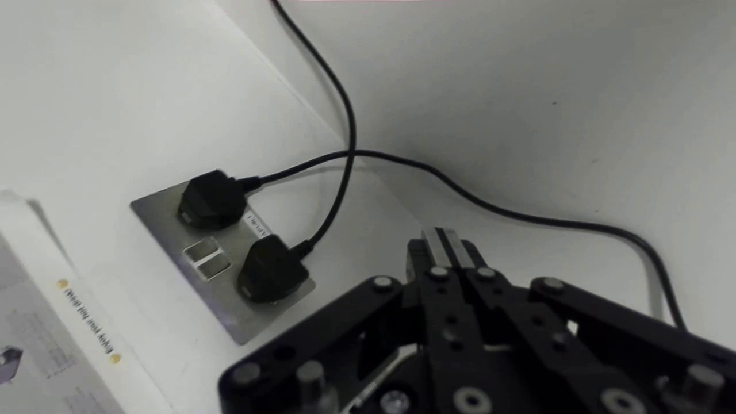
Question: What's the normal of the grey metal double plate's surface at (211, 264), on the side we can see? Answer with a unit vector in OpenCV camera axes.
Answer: x=0.47, y=-0.56, z=-0.68

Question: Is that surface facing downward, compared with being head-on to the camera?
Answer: No.

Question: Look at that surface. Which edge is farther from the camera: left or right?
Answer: Right.

